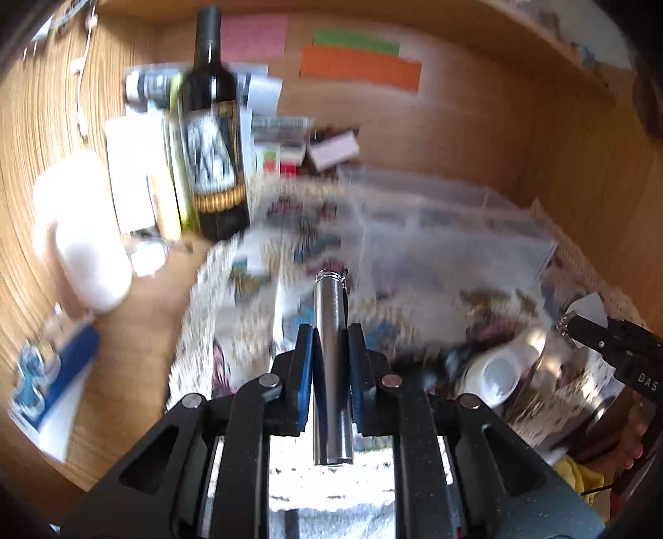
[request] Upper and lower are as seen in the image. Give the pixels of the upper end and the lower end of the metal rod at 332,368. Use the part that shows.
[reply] 331,271 and 333,465
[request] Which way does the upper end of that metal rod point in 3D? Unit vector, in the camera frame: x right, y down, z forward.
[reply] (-0.01, -0.61, 0.79)
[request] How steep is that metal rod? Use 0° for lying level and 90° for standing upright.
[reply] 2 deg
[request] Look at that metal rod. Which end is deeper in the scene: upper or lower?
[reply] upper
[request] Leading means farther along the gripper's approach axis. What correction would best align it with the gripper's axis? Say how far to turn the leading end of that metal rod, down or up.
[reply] turn it 22 deg down
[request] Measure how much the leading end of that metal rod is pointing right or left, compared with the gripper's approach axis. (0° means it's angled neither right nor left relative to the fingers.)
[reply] 0 deg
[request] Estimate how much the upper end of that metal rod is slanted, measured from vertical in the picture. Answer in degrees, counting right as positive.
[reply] -1
